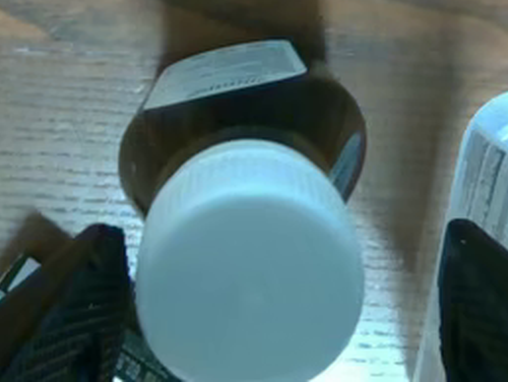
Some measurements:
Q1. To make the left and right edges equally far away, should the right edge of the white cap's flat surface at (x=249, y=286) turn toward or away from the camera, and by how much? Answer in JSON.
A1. {"turn": "away", "degrees": 1}

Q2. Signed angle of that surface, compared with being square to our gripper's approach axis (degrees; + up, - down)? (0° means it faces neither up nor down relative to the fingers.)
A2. 23

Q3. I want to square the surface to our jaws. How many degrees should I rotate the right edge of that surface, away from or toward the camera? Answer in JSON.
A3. {"turn": "none", "degrees": 0}

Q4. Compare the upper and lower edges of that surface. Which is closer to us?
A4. the upper edge

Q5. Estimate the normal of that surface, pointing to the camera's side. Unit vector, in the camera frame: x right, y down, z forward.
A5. [-0.01, 0.30, -0.95]

